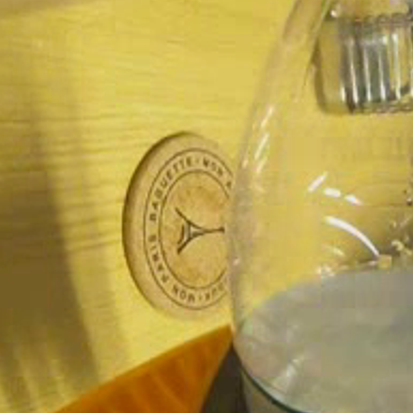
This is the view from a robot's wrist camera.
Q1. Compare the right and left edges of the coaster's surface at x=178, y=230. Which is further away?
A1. Right

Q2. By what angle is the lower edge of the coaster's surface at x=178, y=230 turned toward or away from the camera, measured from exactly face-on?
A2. 2° toward

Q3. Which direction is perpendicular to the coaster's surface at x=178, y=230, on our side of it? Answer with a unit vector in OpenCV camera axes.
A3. (0.78, -0.05, -0.63)

